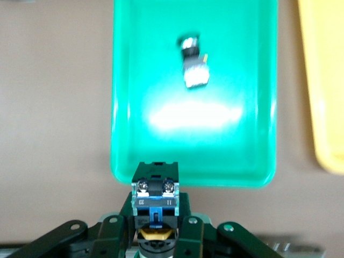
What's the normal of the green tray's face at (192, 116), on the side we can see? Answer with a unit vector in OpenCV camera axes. x=-0.08, y=-0.02, z=-1.00
